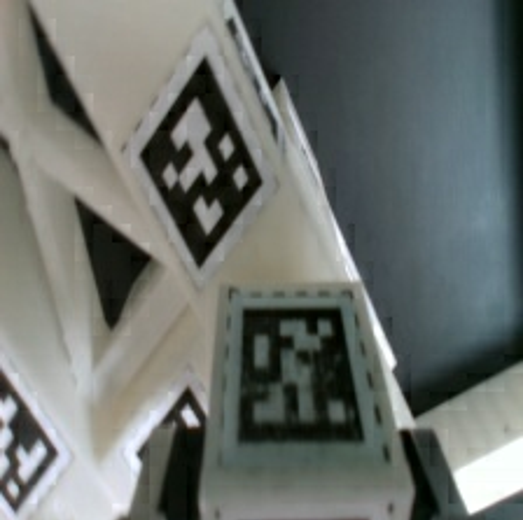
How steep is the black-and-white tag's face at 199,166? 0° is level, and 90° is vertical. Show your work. Normal (right, down, forward): x=-0.04, y=0.37, z=-0.93
Up: x=0.00, y=0.40, z=-0.92
Result: 3 degrees
